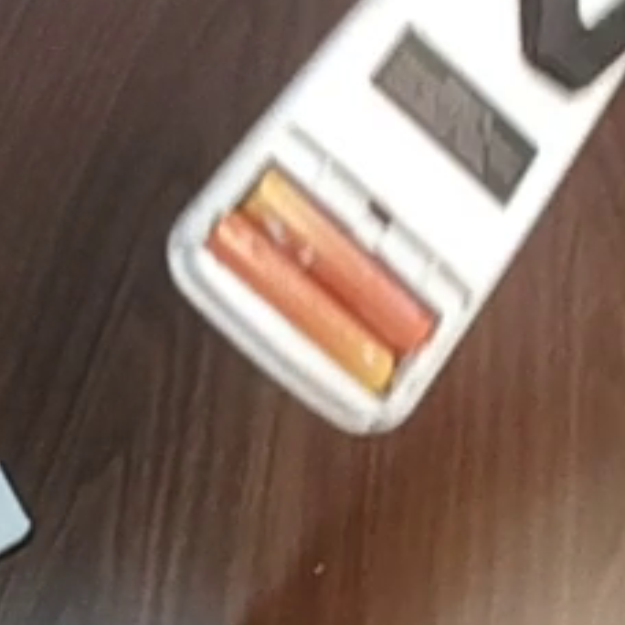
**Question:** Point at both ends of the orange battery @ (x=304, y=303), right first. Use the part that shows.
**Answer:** (x=391, y=381) and (x=215, y=226)

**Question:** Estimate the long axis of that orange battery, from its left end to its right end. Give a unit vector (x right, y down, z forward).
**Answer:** [0.73, 0.64, 0.24]

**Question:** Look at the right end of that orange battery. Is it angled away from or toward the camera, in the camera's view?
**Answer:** Away from the camera.

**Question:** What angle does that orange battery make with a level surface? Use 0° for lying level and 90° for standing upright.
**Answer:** 31 degrees.

